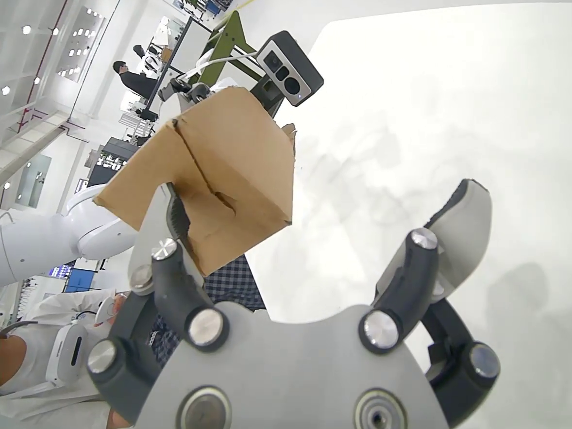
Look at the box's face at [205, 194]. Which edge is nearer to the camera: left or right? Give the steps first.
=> Normal (right, down, forward): x=-0.09, y=0.63, z=-0.77
Result: right
